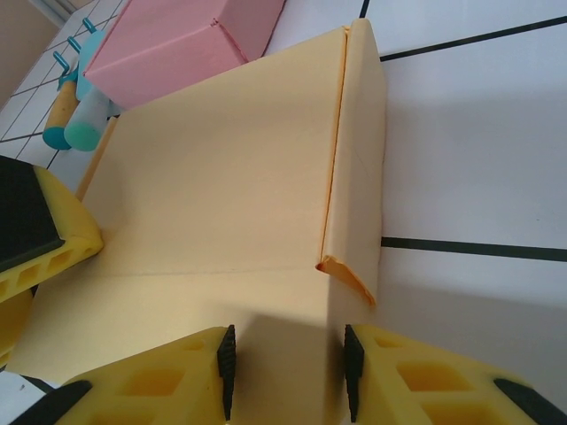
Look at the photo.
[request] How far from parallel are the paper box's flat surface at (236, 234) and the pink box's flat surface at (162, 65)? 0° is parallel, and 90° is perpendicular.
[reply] 84 degrees
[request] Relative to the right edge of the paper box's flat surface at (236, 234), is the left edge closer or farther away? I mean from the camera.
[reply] farther away
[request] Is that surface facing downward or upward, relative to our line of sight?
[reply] up
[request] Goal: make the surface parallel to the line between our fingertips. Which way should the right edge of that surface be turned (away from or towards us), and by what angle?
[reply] turn it 28 degrees away from us
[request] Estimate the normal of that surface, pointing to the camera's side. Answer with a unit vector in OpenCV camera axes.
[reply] x=-0.50, y=-0.43, z=-0.75
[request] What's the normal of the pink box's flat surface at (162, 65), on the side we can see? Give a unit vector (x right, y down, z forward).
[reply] x=-0.31, y=0.85, z=-0.43
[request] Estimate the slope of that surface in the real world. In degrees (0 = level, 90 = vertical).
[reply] 86 degrees
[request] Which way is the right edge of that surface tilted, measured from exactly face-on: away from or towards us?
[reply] towards
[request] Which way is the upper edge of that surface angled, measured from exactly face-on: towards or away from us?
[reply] towards
